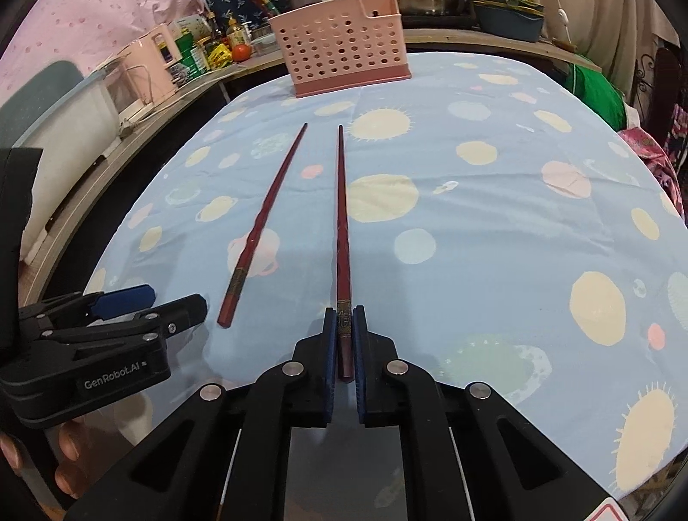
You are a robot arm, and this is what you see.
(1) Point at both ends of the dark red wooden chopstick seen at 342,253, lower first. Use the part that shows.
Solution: 346,381 and 339,125
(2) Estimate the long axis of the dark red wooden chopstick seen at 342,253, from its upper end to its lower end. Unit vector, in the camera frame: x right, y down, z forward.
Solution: (0.02, 0.80, -0.60)
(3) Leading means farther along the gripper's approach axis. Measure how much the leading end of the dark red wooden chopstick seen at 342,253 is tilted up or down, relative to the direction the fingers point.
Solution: 36 degrees up
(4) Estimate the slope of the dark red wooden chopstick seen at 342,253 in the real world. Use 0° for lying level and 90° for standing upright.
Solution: 1 degree
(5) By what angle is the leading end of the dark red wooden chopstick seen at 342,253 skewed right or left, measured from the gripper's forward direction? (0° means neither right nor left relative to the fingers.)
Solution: 2 degrees left
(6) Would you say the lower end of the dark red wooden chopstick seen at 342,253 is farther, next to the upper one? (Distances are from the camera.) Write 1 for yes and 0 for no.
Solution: 0
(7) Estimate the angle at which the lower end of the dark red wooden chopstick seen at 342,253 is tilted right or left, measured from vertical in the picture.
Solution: 2 degrees right
